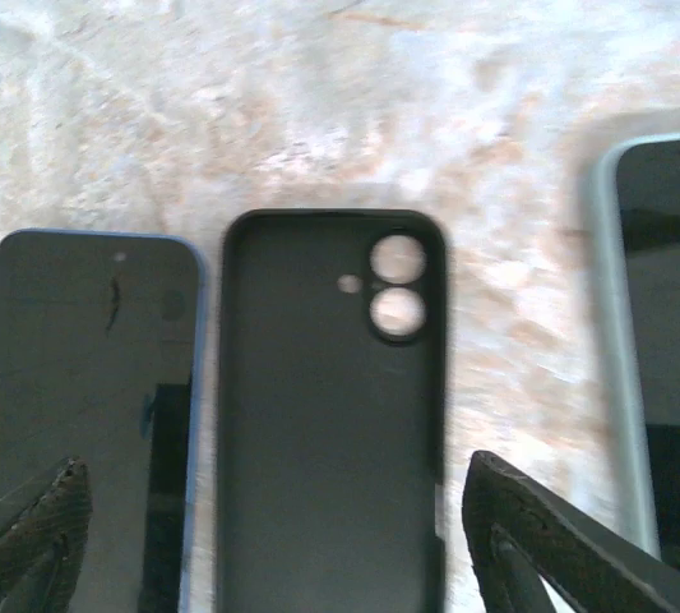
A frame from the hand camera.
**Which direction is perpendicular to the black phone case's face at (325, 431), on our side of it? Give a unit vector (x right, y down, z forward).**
[0.13, -0.05, -0.99]

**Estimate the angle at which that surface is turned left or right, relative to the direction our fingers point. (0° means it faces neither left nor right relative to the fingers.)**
0 degrees

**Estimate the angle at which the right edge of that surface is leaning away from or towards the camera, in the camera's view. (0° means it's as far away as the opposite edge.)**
Away from the camera by 6 degrees

